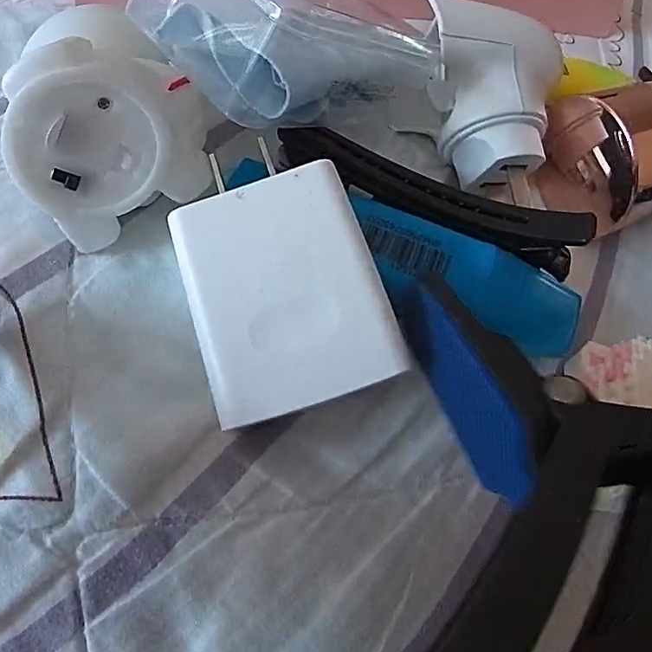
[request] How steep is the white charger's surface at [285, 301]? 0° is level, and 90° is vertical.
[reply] 20 degrees.
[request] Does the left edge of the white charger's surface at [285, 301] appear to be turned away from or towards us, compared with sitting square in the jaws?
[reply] Away.
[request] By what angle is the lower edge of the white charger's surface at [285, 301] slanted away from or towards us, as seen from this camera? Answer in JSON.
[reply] {"direction": "towards", "degrees": 10}
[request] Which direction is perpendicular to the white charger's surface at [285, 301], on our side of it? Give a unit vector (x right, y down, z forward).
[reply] x=0.06, y=-0.13, z=-0.99
